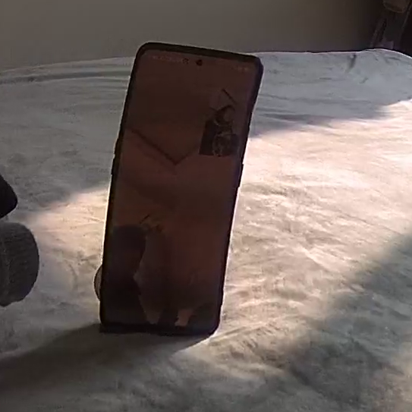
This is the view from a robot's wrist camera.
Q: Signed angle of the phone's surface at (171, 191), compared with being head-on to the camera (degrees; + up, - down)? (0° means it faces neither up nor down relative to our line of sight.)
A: -4
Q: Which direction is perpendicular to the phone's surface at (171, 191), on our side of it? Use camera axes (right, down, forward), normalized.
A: x=0.05, y=0.09, z=-0.99
